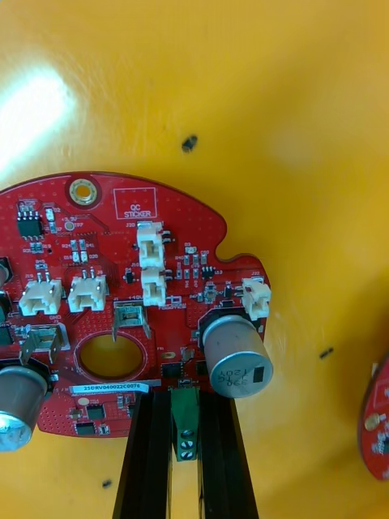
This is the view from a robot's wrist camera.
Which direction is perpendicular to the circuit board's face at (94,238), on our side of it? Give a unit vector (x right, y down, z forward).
(0.12, 0.38, -0.92)
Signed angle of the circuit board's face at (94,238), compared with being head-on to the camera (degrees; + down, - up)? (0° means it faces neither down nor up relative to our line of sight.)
19
